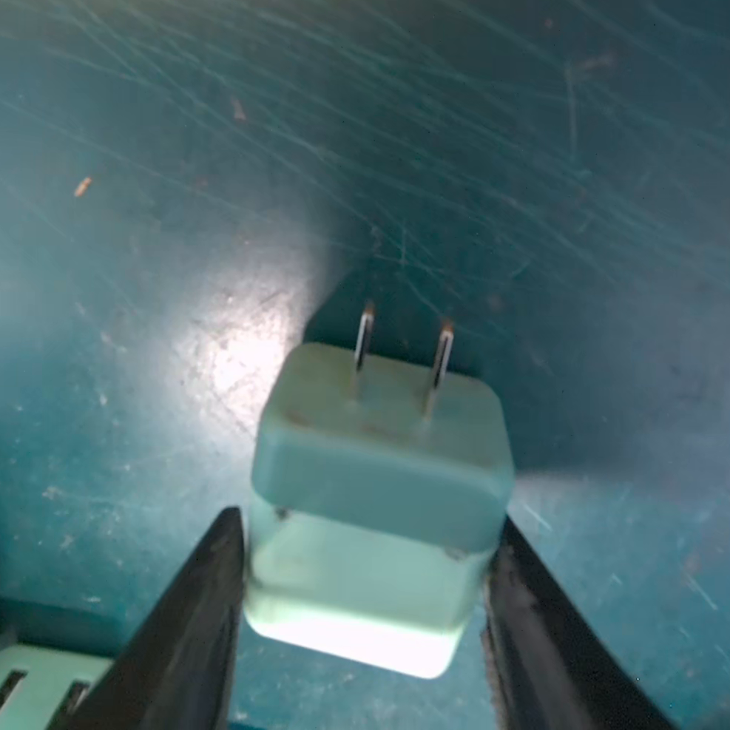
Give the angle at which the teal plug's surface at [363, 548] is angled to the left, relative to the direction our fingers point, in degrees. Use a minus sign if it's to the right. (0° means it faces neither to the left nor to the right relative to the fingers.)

5

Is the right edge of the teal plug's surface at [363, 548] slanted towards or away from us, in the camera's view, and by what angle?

5 degrees towards

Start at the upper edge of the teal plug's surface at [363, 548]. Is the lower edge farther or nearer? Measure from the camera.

farther

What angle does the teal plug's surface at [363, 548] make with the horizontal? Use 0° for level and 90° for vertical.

6 degrees

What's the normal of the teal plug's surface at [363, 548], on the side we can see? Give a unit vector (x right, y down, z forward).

x=-0.06, y=0.40, z=-0.91

